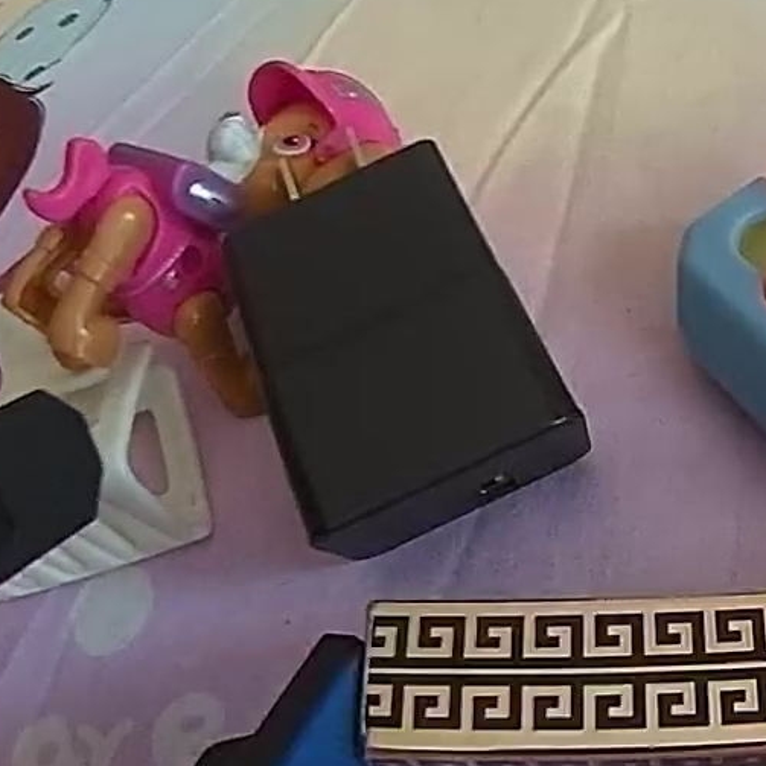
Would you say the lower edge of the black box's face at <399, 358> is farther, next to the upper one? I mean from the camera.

no

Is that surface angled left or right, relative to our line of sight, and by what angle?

left by 15°

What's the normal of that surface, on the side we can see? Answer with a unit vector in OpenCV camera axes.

[-0.27, -0.30, -0.92]

